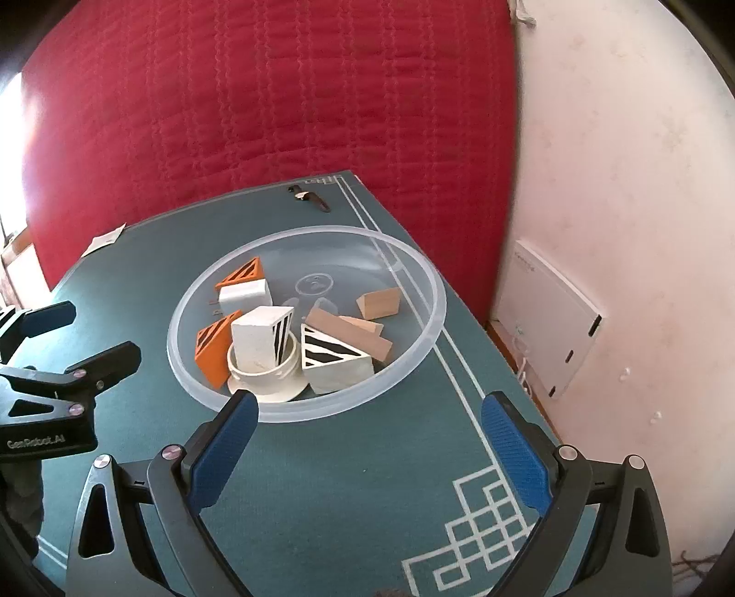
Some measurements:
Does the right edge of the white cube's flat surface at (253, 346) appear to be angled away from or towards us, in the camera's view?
Towards us
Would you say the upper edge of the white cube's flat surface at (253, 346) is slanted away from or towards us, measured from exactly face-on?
Towards us
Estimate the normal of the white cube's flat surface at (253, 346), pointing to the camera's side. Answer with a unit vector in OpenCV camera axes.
[-0.10, 0.19, -0.98]
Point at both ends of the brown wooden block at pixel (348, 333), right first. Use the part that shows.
(389, 353) and (308, 314)
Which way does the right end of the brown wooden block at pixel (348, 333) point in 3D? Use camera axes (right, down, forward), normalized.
[0.88, 0.38, -0.30]
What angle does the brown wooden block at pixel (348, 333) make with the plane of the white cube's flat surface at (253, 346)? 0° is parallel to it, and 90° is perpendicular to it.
16°
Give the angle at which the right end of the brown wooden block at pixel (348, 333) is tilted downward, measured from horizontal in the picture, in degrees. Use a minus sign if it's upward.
26
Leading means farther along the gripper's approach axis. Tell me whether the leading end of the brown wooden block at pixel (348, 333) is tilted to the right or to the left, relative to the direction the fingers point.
To the left
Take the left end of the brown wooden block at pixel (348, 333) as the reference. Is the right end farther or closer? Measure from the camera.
Closer
